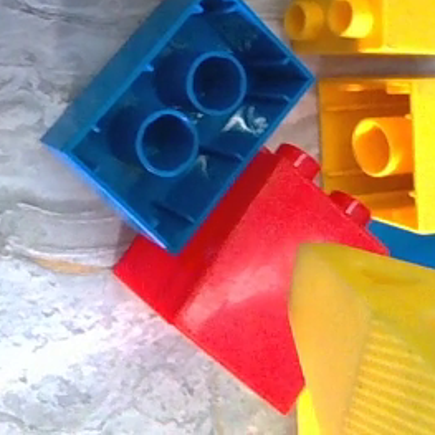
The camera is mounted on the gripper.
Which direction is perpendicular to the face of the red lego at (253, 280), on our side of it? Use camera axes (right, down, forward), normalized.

(0.42, 0.20, -0.88)

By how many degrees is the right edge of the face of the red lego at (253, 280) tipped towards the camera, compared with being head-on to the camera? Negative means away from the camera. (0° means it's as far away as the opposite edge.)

-29

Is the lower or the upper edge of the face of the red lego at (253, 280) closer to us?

upper

